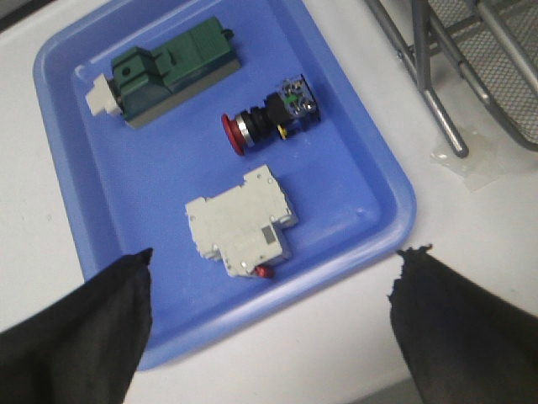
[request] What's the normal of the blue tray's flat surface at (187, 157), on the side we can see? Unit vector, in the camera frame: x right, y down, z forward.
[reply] x=-0.25, y=-0.24, z=-0.94
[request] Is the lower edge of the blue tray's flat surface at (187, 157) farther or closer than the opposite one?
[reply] closer
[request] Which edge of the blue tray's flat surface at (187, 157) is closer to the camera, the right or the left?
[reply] right
